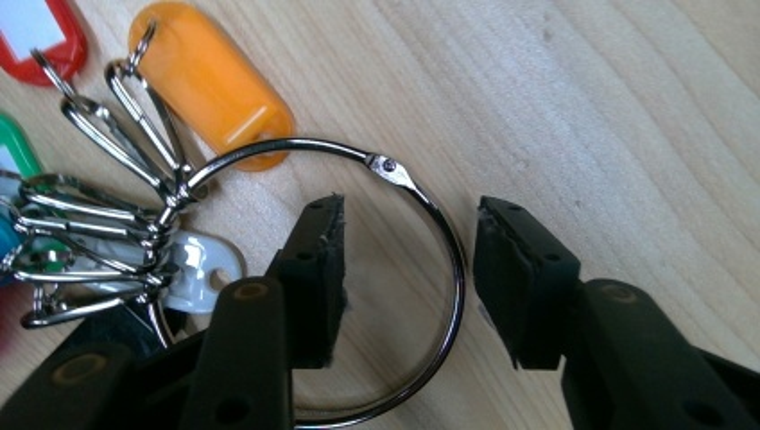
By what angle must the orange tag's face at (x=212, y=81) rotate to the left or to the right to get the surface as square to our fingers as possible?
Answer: turn it 5 degrees left
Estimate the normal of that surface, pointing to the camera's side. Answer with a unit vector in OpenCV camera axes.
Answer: (0.10, 0.16, -0.98)
